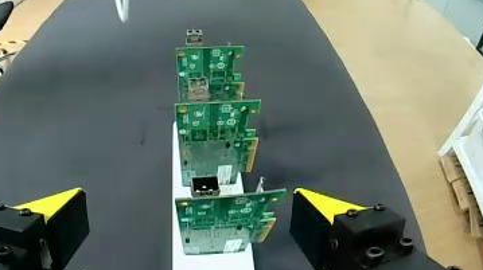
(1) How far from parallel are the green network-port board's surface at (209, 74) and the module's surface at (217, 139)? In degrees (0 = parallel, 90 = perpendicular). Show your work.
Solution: Normal (right, down, forward): x=0.13, y=0.76, z=-0.64
Other normal: x=0.08, y=0.73, z=-0.68
Result: 5 deg.
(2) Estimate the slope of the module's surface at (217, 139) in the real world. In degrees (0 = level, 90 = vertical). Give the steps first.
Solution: Normal (right, down, forward): x=0.08, y=0.73, z=-0.68
Up: x=0.08, y=-0.64, z=-0.77
Result: 86 deg.
